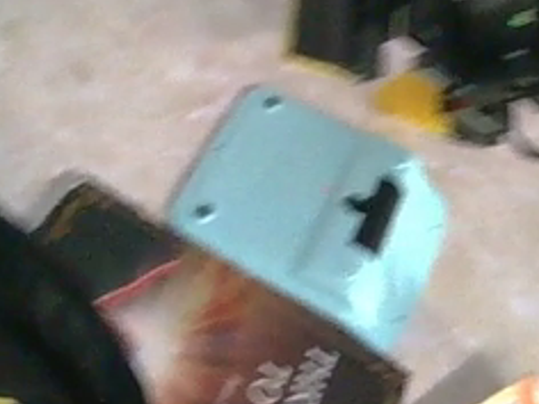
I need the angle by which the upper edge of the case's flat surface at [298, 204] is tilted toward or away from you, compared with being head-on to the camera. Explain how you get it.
Normal (right, down, forward): [0.07, -0.58, -0.81]
Result: 36 deg away
